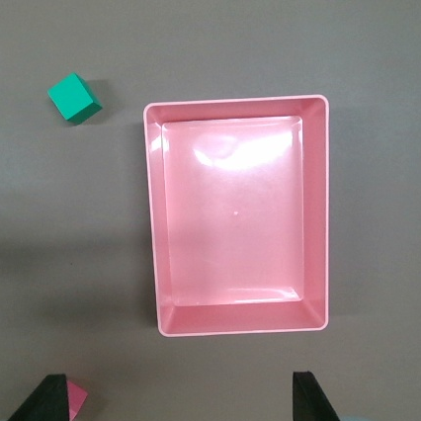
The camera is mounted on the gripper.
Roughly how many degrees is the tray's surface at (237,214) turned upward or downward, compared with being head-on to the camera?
6° downward

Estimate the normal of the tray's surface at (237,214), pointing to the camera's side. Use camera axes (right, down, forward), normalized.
[-0.01, 0.10, -1.00]

